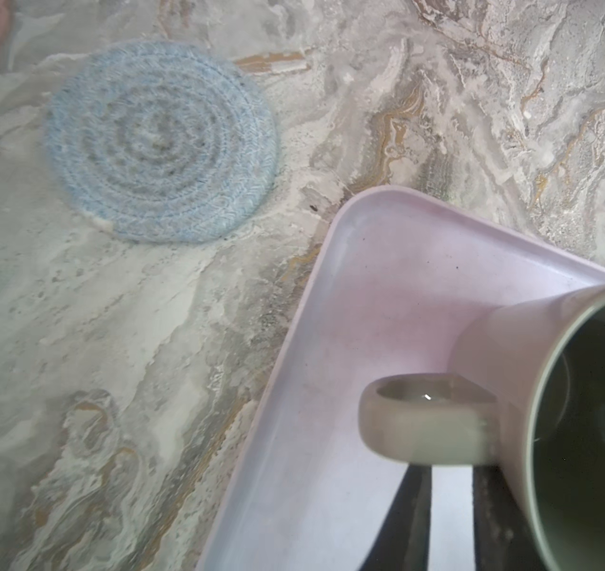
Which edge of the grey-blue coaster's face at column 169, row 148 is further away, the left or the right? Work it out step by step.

Normal (right, down, forward): x=-0.26, y=-0.12, z=-0.96
Result: The left edge

